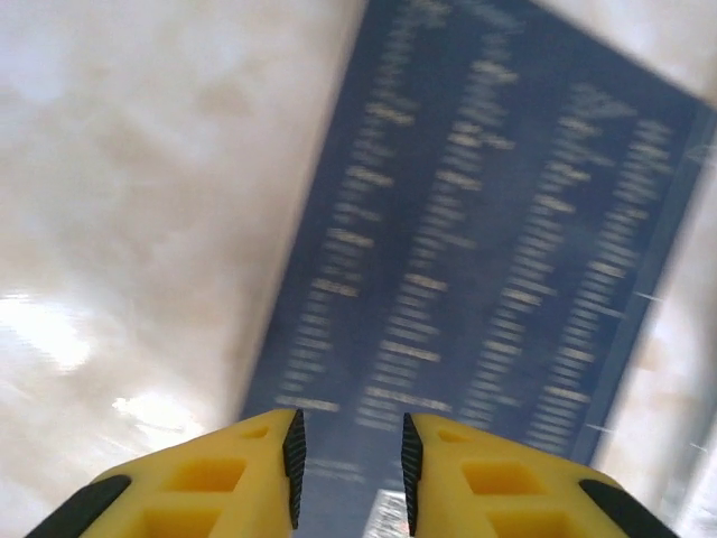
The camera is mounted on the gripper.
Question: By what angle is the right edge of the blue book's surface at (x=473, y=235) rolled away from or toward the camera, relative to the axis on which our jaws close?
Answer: away from the camera by 16 deg

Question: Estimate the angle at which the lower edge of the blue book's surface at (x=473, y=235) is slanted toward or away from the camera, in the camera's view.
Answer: away from the camera by 5 deg

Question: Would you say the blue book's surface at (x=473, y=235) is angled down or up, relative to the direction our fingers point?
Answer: up

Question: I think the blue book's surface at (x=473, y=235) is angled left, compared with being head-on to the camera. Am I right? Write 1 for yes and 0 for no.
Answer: 0

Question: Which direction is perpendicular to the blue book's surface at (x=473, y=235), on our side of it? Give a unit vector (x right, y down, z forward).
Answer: (0.29, 0.14, -0.95)

